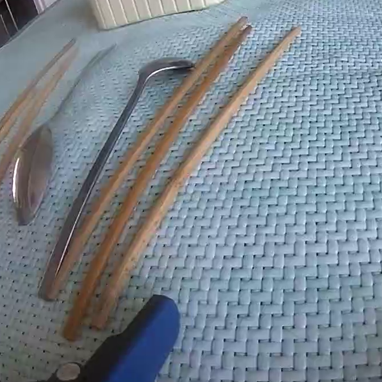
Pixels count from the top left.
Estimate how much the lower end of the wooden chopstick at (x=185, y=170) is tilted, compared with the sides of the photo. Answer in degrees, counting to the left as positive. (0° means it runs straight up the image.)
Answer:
34
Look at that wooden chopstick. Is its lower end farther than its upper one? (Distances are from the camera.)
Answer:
no
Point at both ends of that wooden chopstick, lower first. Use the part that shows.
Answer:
(x=93, y=326) and (x=298, y=27)
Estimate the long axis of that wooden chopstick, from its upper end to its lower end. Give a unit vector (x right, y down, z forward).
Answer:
x=-0.49, y=0.75, z=-0.44
